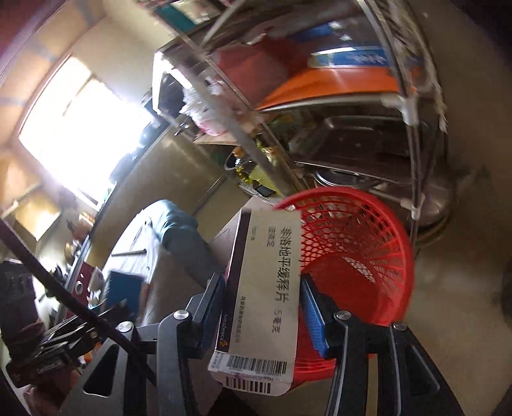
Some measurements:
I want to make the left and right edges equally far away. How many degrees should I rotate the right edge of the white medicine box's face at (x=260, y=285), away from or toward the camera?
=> turn it 4° away from the camera
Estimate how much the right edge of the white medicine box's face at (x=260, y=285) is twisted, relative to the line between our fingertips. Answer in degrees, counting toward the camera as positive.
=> 4
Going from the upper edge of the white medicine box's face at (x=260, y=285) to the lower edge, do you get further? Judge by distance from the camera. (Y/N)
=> N
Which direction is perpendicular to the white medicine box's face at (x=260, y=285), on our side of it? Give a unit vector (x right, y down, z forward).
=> (-0.09, -0.64, -0.77)
